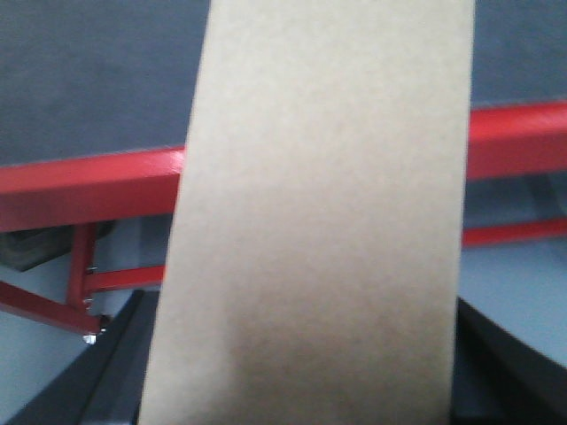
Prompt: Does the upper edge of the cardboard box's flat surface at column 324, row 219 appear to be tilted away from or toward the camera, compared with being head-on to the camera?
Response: away

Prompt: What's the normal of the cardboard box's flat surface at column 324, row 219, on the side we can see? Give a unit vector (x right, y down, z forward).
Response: x=-0.10, y=-0.16, z=-0.98

